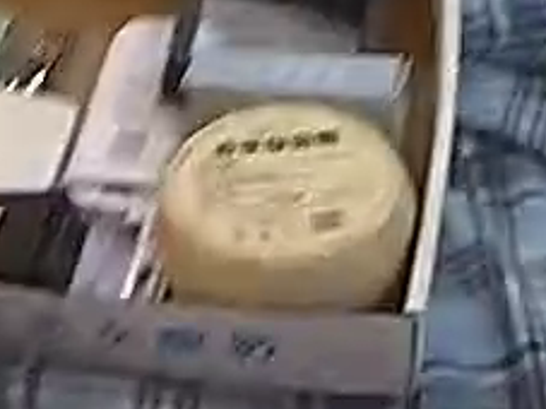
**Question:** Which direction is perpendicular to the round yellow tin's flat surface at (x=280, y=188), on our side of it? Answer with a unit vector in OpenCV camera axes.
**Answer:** (-0.06, -0.70, -0.71)

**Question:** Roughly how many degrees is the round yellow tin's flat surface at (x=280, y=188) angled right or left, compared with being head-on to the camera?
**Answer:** 5° left

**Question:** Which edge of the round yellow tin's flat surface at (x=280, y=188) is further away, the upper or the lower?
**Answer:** the upper edge

